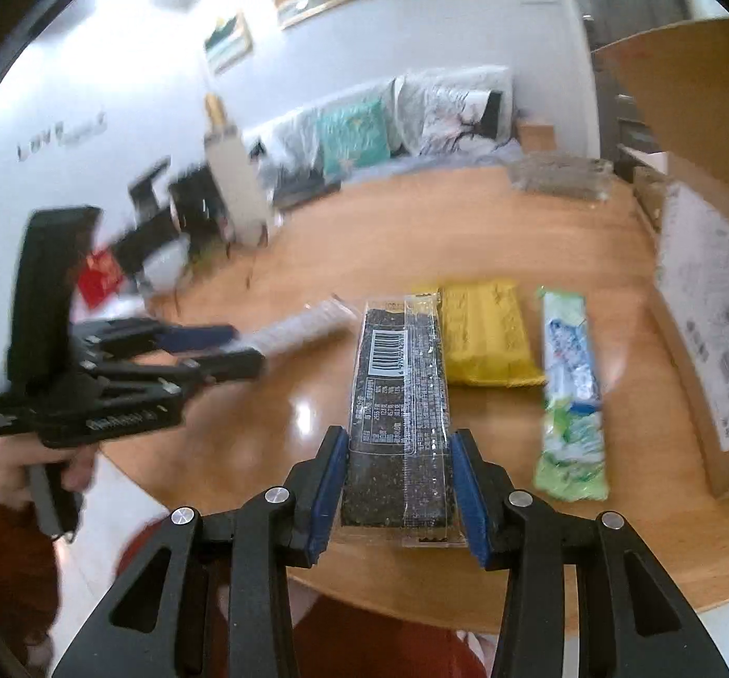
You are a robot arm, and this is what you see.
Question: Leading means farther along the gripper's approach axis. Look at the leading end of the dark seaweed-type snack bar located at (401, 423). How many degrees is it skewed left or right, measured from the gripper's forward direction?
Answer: 0 degrees

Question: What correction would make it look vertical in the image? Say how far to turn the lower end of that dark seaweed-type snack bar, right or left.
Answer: Turn it left by 1 degree

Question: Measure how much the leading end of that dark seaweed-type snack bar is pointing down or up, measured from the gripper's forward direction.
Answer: Up by 32 degrees

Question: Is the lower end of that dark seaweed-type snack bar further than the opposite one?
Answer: No

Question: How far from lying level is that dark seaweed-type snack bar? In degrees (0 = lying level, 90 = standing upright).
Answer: 4 degrees

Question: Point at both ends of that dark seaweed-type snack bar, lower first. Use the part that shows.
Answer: (403, 550) and (398, 294)

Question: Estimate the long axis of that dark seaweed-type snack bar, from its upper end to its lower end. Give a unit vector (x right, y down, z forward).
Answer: [-0.06, 0.70, -0.72]

